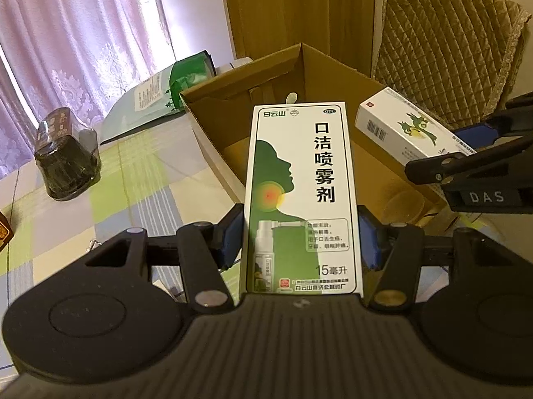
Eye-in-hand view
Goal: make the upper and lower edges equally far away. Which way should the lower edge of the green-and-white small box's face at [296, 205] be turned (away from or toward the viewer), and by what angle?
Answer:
Turn it 23° away from the viewer.
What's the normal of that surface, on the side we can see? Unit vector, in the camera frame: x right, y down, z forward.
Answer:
[-0.15, -0.40, -0.90]
